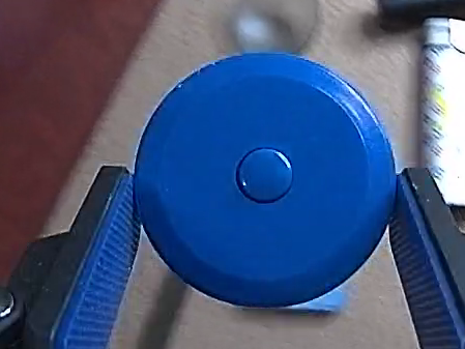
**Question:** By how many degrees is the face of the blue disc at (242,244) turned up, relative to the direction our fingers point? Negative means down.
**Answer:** 34

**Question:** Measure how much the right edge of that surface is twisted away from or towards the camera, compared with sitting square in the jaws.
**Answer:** 4° towards

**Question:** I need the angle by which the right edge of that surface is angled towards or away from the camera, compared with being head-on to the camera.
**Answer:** 6° towards

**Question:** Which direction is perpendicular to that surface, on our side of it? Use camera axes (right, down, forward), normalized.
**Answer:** x=-0.11, y=-0.09, z=-0.99

